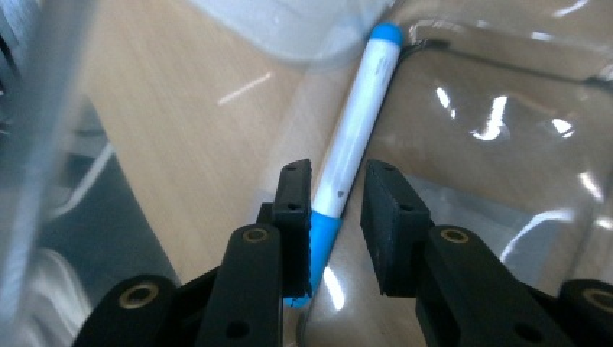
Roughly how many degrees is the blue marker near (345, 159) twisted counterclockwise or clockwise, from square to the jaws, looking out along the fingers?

clockwise by 17 degrees

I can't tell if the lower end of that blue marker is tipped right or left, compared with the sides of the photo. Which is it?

left

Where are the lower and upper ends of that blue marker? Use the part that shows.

(303, 287) and (388, 22)

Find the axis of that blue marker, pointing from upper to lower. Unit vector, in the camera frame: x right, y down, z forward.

x=-0.30, y=0.95, z=0.09

